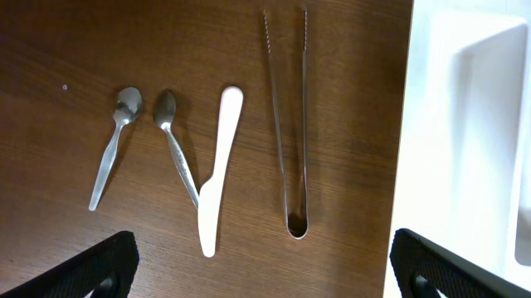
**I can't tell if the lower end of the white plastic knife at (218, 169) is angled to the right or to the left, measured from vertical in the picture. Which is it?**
to the left

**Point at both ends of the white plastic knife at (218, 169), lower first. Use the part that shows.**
(200, 256) and (236, 87)

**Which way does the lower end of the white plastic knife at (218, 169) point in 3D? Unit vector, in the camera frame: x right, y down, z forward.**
[-0.21, 0.98, -0.01]

